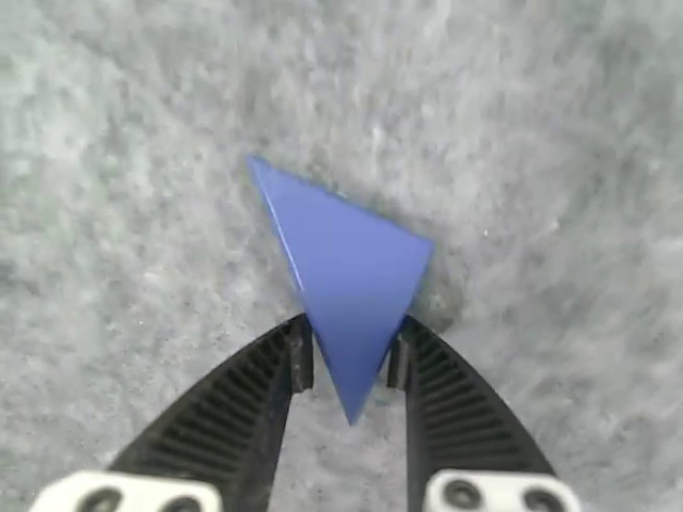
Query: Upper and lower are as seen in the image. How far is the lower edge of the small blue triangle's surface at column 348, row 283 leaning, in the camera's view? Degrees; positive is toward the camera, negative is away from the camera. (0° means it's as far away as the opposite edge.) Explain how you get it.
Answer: Normal (right, down, forward): x=0.13, y=0.20, z=-0.97
Result: -15
